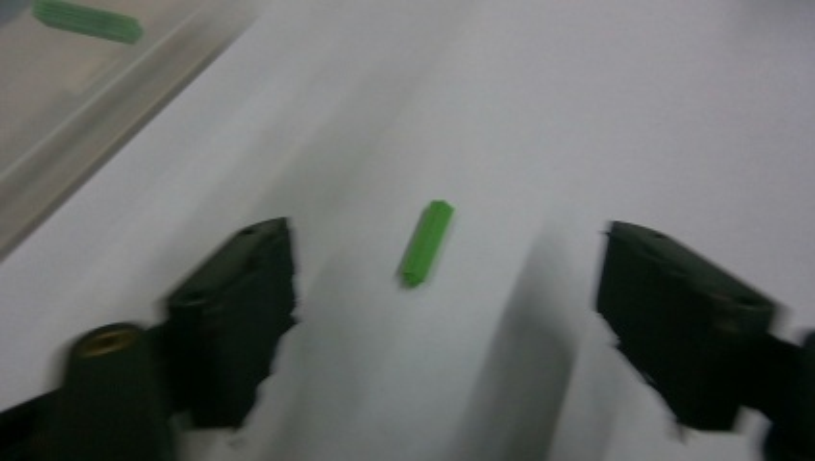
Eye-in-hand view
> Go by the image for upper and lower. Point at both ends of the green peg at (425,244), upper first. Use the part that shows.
(444,200) and (406,288)
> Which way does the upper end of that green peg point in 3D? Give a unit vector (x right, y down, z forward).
x=0.38, y=-0.83, z=0.42
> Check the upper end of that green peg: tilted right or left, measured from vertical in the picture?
Right
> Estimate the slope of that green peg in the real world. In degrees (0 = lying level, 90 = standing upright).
0 degrees
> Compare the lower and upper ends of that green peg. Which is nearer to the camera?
The lower end
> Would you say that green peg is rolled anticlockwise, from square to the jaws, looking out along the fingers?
No
